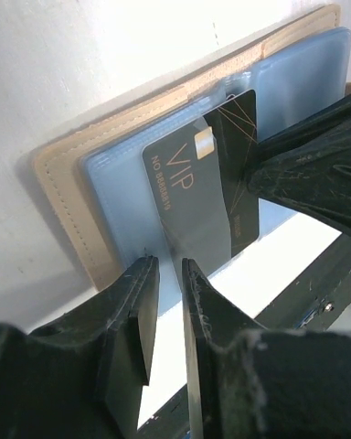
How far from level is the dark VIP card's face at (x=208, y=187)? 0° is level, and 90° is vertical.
5 deg
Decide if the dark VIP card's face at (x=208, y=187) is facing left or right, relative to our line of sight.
Right
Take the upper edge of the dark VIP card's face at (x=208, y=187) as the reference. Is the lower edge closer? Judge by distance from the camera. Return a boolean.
False
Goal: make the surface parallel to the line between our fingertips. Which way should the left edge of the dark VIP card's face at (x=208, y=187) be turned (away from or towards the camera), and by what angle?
Turn it 36 deg away from the camera
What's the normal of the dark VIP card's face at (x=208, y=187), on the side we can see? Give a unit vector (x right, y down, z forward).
(0.58, 0.47, -0.67)
